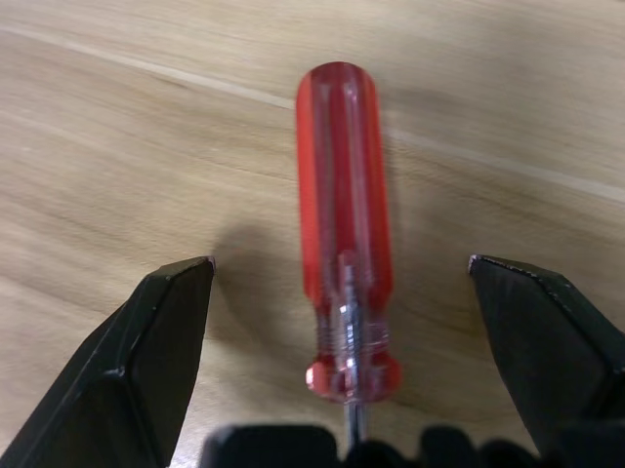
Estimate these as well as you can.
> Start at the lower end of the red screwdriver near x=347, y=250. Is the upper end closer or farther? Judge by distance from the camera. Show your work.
Ends: upper x=332, y=62; lower x=361, y=444
Axis, lower to upper (right, down, forward): [-0.06, -0.98, 0.20]
Result: Farther
